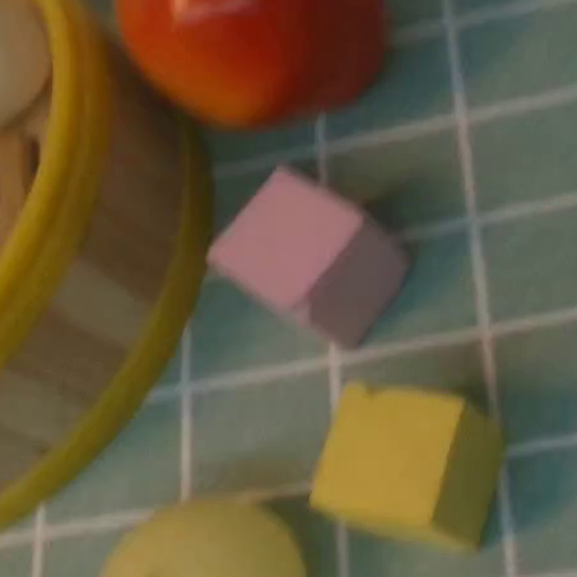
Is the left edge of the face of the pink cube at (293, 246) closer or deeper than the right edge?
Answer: deeper
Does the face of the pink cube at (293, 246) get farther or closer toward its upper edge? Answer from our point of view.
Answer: farther
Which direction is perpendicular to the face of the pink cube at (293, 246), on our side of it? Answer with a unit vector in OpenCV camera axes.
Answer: x=-0.45, y=-0.44, z=-0.77
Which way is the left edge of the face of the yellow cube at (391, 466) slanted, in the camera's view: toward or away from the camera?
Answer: away
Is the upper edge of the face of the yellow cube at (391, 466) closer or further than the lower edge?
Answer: further
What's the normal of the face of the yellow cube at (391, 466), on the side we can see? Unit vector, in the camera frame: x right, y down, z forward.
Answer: x=-0.48, y=-0.41, z=-0.78
